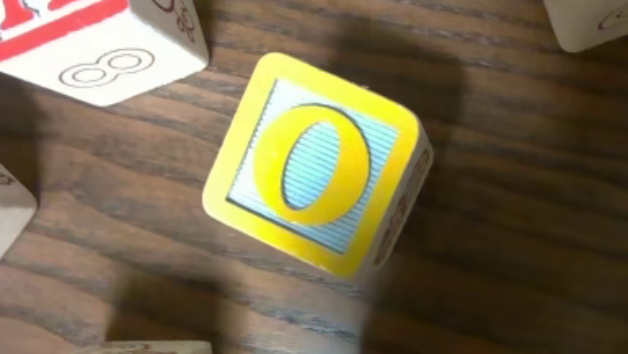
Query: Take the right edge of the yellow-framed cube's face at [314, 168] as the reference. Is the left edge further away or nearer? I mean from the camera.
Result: Further away
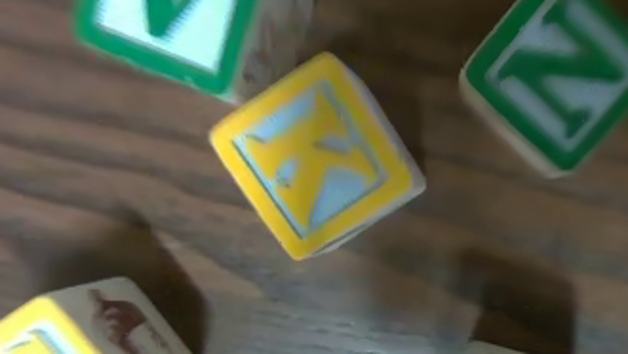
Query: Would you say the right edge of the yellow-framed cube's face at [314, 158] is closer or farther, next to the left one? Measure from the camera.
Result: Closer
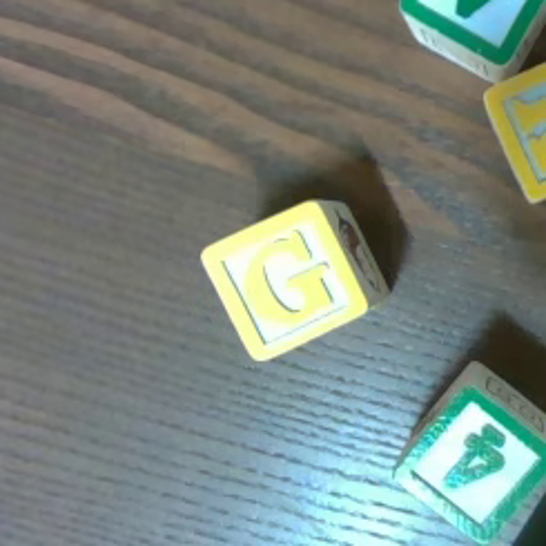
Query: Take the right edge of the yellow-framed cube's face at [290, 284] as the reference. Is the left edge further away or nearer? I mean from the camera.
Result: Further away
